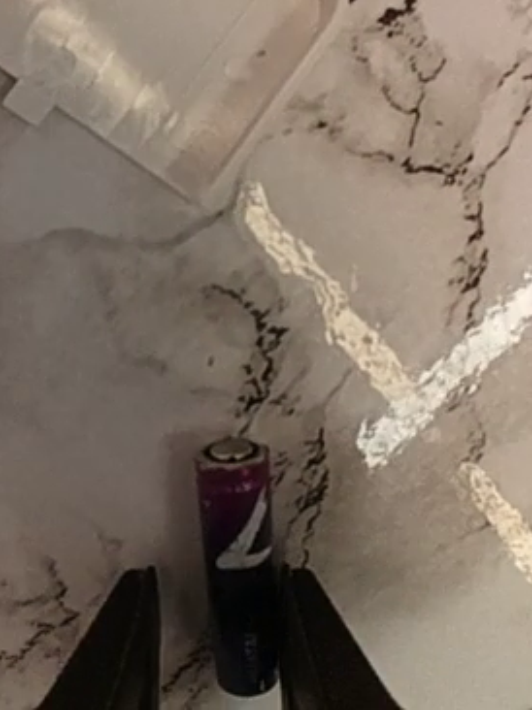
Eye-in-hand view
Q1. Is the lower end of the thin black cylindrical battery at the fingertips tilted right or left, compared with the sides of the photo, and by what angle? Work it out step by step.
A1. Ends: lower (248, 695); upper (232, 438)
Result: 3° right.

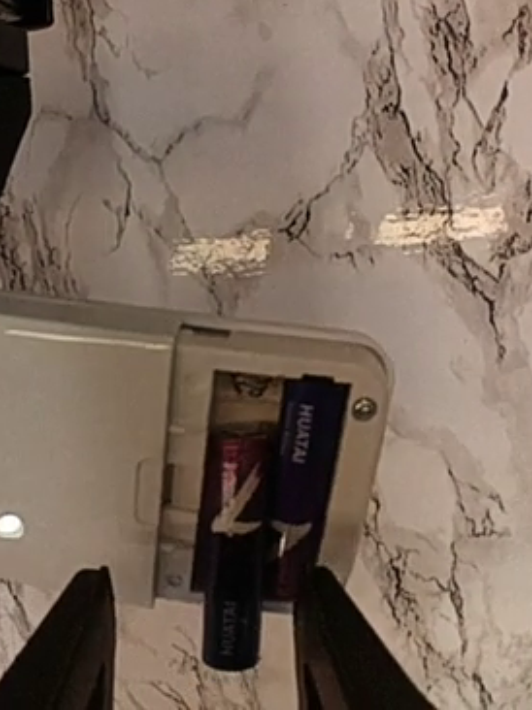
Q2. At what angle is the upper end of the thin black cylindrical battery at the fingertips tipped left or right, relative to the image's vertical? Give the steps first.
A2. Ends: upper (244, 427); lower (227, 670)
Result: 4° right.

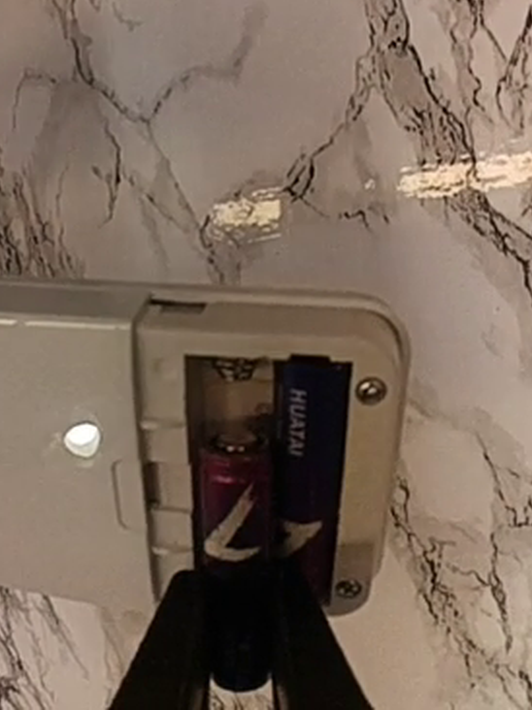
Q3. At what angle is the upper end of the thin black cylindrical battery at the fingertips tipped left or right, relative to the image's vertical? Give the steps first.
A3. Ends: upper (234, 429); lower (240, 691)
Result: 1° left.

